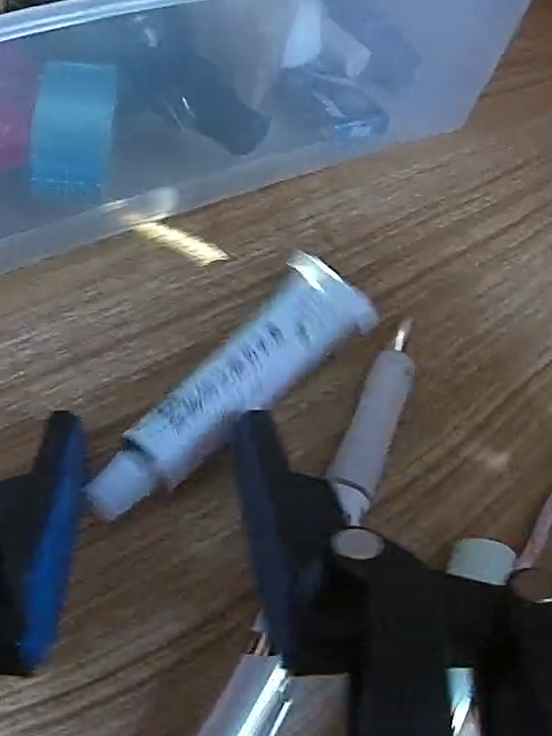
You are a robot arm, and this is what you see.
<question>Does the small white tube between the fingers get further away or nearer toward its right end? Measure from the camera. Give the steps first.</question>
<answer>Ends: right (351, 280); left (92, 507)
Axis, left to right (right, down, forward): x=0.68, y=-0.62, z=0.40
Result: further away</answer>
